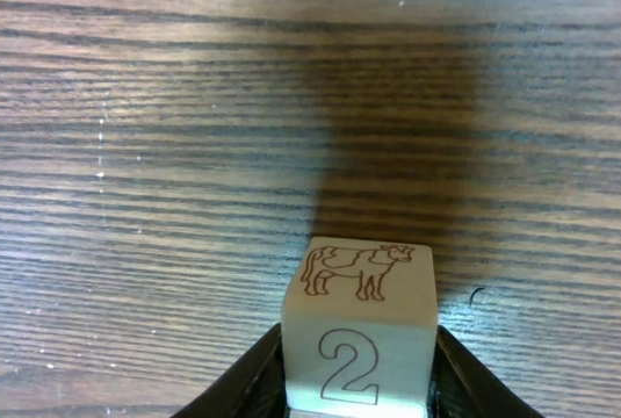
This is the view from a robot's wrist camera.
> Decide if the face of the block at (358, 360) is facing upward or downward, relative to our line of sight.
Down.
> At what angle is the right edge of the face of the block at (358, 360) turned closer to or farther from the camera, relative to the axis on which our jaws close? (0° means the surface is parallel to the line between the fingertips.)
6 deg closer.
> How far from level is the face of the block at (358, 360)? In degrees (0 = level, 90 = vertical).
3 deg.
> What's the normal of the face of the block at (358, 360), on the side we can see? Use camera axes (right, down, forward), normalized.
(-0.22, 0.35, -0.91)
